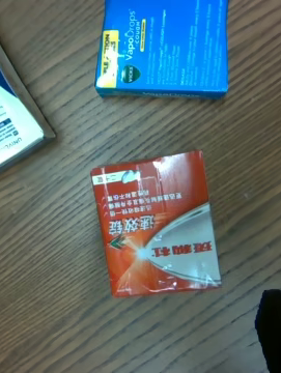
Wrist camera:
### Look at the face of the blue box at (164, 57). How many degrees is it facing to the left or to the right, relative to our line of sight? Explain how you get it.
Normal (right, down, forward): x=0.00, y=0.15, z=-0.99
Result: To the right by 3°

